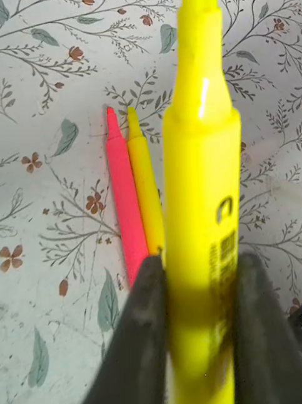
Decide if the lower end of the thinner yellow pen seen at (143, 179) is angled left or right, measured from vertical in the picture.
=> Right.
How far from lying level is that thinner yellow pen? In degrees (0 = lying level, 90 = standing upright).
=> 2°.
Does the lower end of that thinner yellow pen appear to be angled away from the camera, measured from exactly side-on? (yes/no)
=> No.
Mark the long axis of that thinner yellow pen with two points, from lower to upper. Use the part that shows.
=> (159, 256) and (129, 107)
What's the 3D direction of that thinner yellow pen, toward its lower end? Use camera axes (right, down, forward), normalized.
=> [0.24, 0.95, -0.17]
